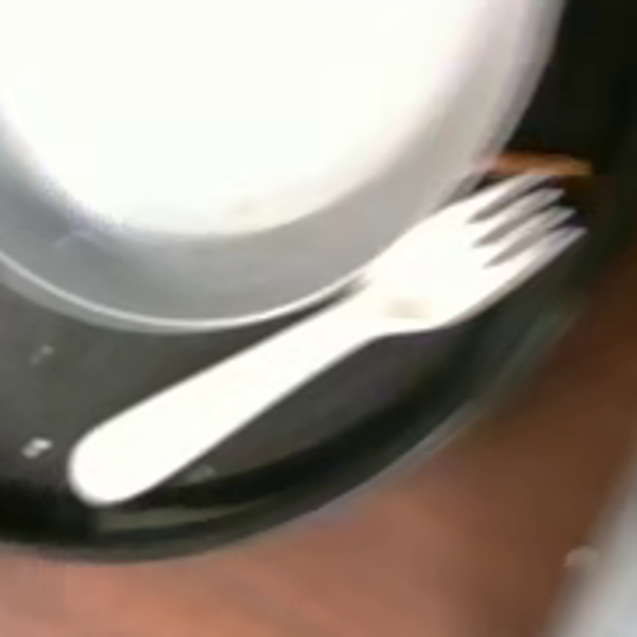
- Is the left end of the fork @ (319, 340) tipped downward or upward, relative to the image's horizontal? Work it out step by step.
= Ends: left (74, 489); right (560, 194)
Result: Down
